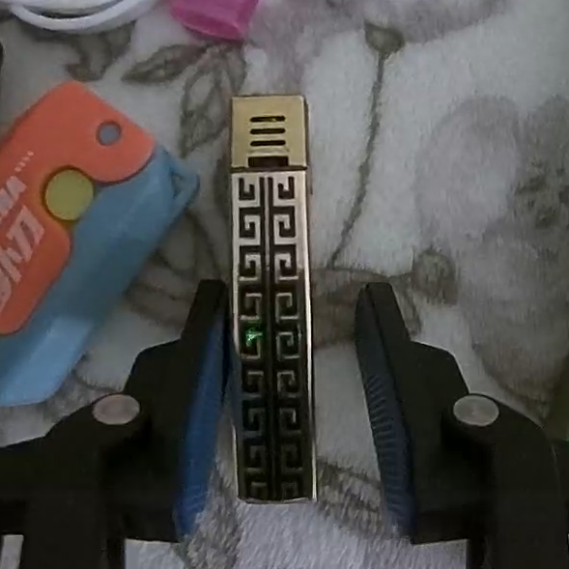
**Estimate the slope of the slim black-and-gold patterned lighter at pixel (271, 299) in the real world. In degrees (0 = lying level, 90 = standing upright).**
1°.

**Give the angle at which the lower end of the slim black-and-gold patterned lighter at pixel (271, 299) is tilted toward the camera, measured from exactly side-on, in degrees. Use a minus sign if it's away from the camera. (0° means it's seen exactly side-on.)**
1

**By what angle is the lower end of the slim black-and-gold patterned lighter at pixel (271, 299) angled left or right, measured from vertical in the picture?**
0°.

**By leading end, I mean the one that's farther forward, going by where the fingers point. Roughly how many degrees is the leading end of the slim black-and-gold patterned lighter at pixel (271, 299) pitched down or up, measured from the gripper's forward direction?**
Up by 60°.

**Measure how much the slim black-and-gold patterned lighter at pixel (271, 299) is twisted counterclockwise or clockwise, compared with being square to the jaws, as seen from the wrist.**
Counterclockwise by 1°.

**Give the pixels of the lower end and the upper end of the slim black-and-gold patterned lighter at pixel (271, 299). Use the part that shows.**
(273, 501) and (270, 95)

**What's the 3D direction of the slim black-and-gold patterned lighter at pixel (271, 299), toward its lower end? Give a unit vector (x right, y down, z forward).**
[0.01, 1.00, -0.03]

